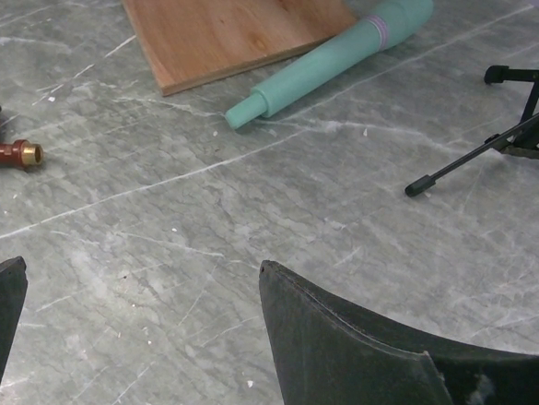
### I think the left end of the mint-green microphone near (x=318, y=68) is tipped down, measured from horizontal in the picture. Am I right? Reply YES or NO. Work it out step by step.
Ends: left (x=228, y=122); right (x=432, y=0)
Result: YES

